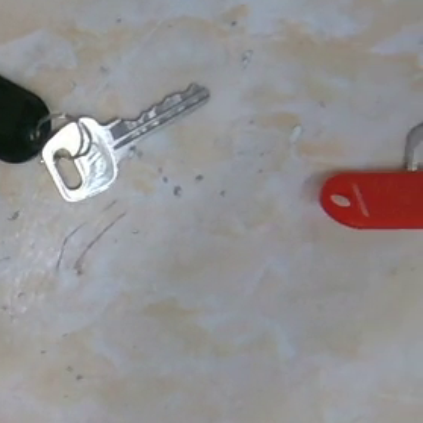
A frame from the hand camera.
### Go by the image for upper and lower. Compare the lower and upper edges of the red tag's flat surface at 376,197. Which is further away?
The upper edge.

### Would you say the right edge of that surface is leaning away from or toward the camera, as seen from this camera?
Away from the camera.

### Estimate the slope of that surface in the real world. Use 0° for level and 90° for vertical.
51°.

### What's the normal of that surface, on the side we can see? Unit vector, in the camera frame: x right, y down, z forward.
(0.27, -0.58, -0.77)

